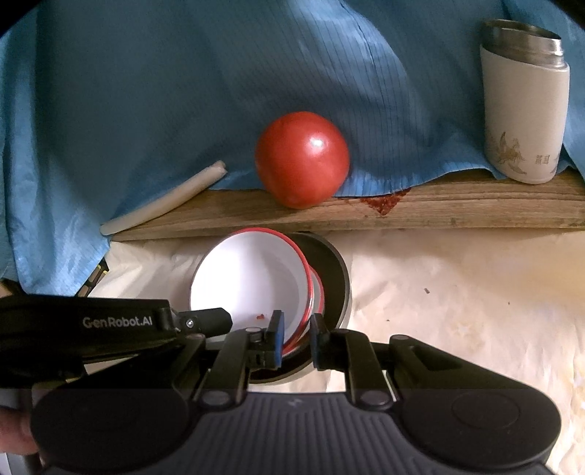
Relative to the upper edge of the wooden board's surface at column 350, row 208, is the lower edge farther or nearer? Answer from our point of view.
Nearer.
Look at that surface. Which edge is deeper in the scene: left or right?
Left.
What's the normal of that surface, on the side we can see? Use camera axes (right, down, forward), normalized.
(-0.41, -0.55, -0.73)
